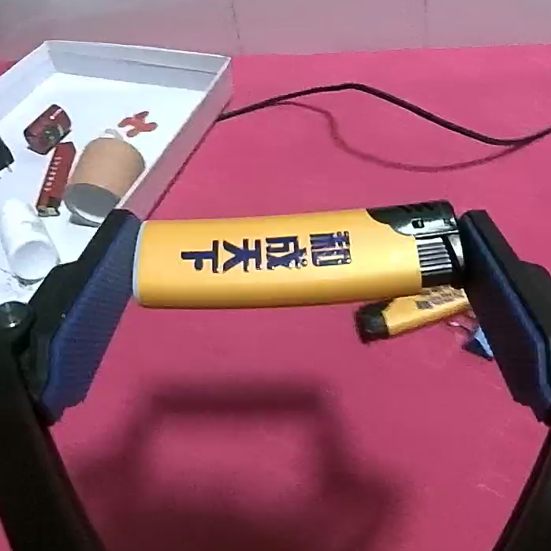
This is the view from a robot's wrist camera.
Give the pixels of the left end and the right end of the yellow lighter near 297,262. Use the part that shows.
133,268 and 460,243

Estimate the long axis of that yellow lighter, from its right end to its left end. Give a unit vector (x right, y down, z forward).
(-1.00, 0.07, 0.05)

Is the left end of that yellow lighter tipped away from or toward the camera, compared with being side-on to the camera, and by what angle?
0°.

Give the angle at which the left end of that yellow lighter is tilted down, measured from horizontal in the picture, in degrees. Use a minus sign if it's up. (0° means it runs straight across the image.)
4

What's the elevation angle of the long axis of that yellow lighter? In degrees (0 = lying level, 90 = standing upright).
4°.

